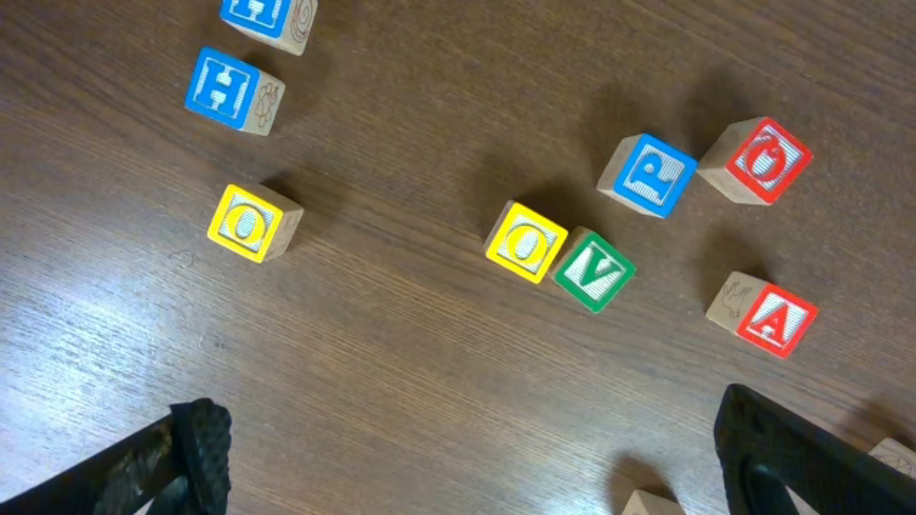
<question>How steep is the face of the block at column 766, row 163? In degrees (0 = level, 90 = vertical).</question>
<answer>0°</answer>
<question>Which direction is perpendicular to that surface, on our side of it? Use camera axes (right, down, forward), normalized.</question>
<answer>(-0.04, 0.17, -0.98)</answer>
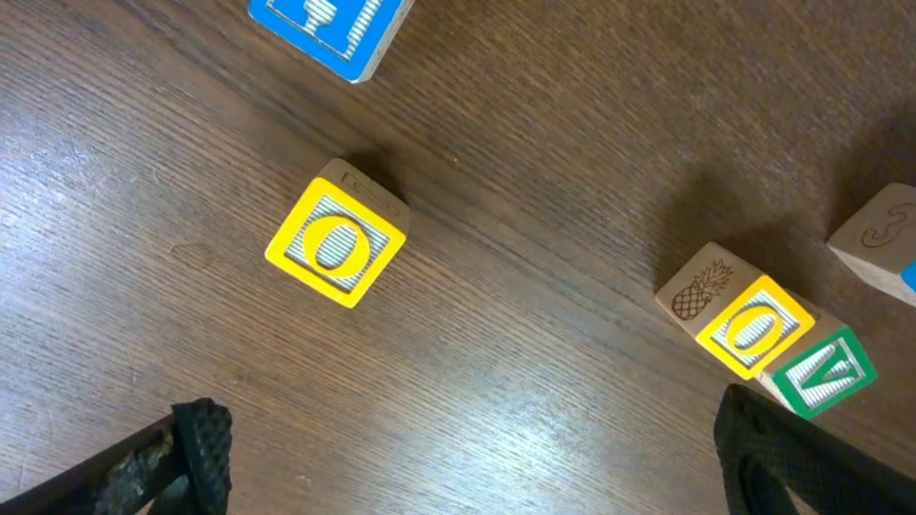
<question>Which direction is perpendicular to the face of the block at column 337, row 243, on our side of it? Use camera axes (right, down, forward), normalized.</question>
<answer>(0.07, 0.37, -0.93)</answer>
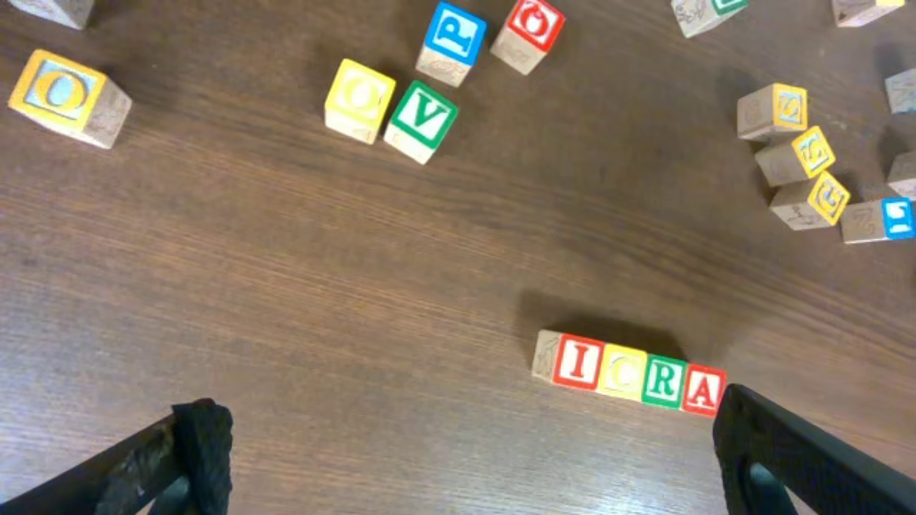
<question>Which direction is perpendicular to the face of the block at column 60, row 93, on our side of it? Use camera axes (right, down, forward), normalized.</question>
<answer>(0.24, -0.08, -0.97)</answer>
